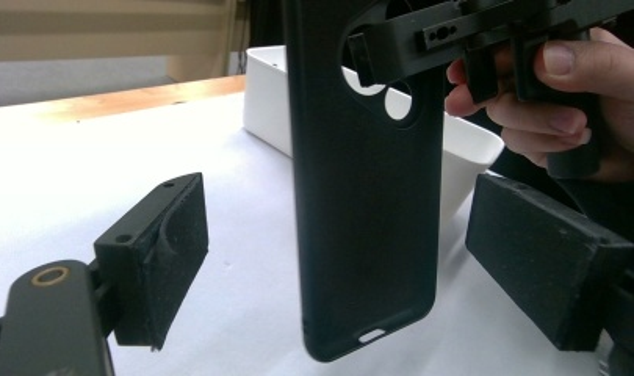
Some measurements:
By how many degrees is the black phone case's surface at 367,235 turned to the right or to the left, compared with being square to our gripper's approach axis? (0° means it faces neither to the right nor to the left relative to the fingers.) to the right by 24°
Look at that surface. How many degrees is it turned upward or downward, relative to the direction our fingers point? upward by 3°
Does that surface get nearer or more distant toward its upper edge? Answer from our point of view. nearer
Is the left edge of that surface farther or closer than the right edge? closer
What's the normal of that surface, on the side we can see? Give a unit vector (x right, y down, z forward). x=0.45, y=0.23, z=-0.86
